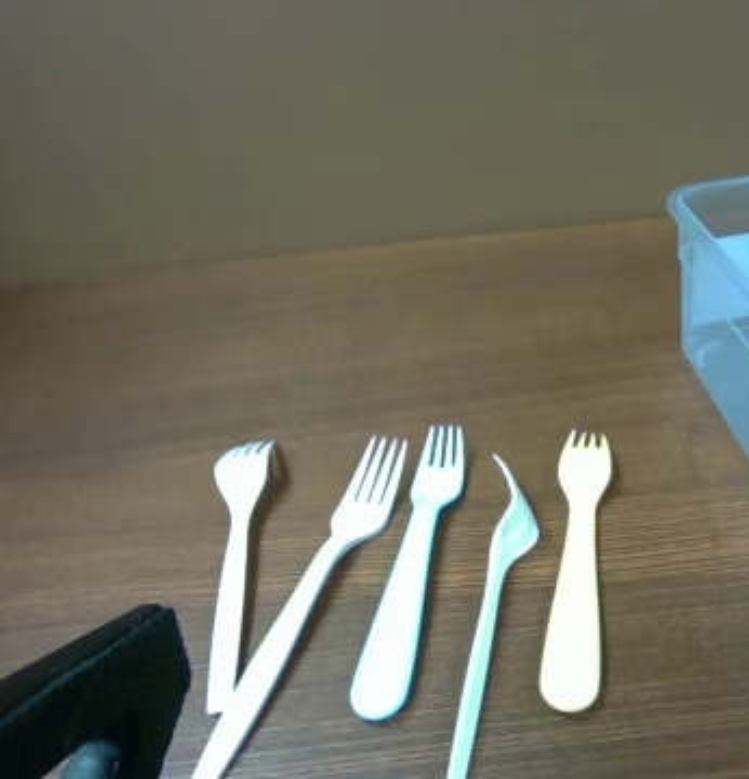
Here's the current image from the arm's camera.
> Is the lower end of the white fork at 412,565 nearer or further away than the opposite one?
Nearer.
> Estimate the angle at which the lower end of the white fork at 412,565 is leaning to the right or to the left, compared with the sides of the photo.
Left by 15°.
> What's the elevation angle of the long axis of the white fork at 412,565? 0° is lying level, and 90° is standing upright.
0°.
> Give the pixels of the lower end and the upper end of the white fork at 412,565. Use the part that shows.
370,720 and 451,425
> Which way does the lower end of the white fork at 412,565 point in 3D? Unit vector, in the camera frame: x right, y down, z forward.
[-0.26, 0.59, -0.77]
